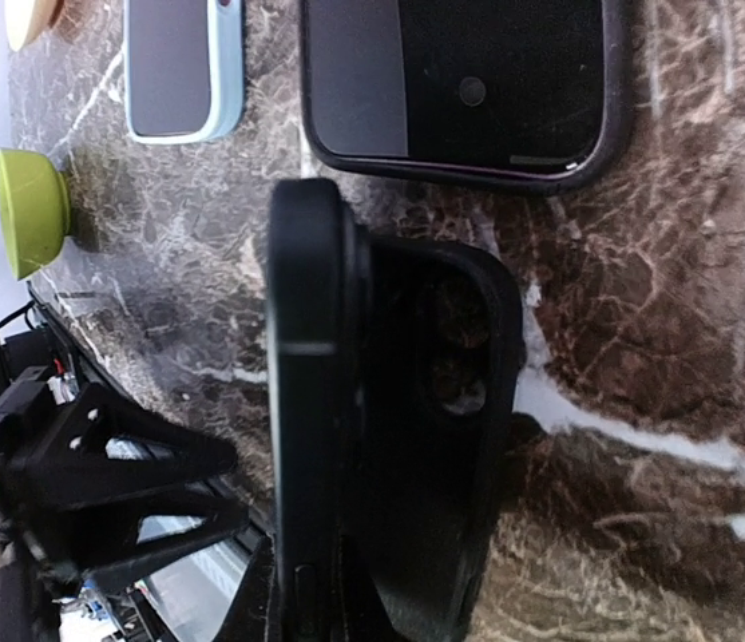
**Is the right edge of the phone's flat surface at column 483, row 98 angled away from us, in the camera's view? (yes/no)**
No.

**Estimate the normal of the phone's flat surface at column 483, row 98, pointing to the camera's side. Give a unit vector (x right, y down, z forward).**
x=-0.64, y=0.23, z=-0.73

